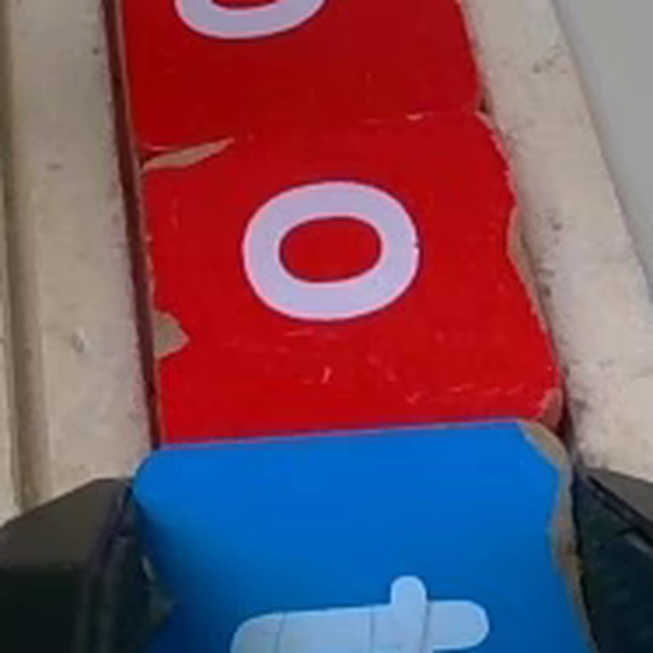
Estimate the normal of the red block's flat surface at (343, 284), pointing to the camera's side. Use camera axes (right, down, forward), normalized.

(-0.03, -0.52, -0.85)

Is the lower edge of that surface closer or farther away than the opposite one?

closer

